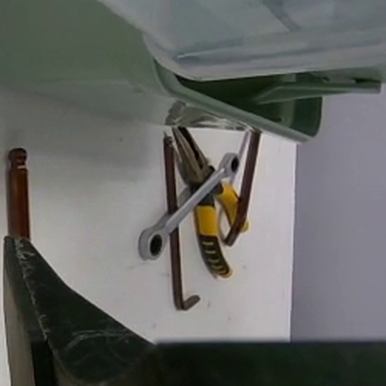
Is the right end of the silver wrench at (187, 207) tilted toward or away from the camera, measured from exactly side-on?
Away.
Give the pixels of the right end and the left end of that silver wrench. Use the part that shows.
(237, 157) and (138, 254)
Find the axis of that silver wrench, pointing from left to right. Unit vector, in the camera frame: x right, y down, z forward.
(0.48, -0.49, 0.72)
